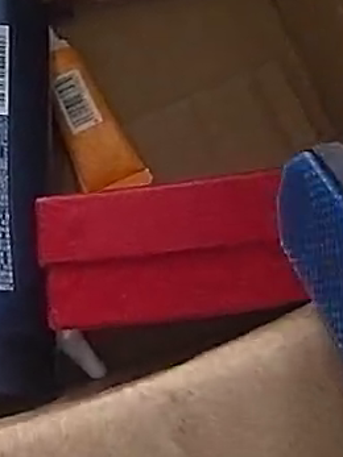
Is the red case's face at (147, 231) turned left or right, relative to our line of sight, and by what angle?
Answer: 3 degrees left
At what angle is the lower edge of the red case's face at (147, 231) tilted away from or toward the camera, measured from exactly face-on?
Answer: 3 degrees away from the camera
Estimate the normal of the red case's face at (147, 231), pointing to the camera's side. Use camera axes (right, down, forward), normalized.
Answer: (-0.02, 0.06, -1.00)
